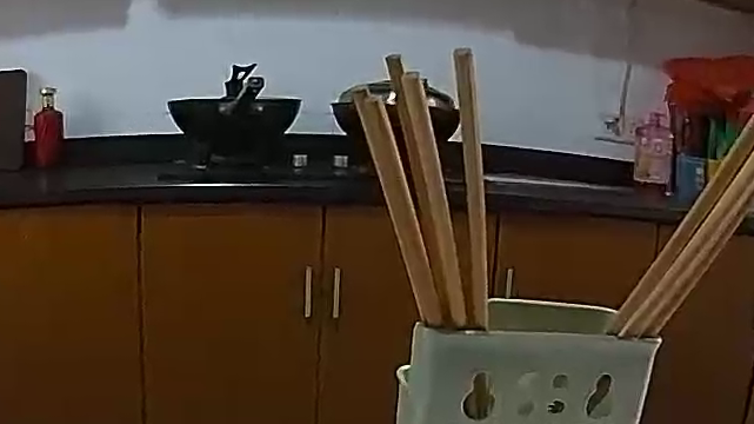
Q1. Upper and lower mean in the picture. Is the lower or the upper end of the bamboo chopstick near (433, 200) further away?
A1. Lower.

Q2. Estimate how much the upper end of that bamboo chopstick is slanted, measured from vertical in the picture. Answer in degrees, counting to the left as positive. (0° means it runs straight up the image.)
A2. 12

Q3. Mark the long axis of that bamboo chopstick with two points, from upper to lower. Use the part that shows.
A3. (405, 73) and (457, 328)

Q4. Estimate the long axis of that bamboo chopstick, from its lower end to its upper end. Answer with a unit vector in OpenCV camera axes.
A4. [-0.21, -0.84, -0.49]

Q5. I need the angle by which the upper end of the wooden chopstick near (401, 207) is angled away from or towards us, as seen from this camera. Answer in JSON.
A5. {"direction": "towards", "degrees": 26}

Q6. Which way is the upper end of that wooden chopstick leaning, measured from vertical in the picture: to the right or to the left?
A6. Left.

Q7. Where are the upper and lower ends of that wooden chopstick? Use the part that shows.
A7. (364, 87) and (434, 328)

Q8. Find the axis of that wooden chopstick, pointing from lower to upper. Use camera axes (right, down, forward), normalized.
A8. [-0.26, -0.86, -0.43]

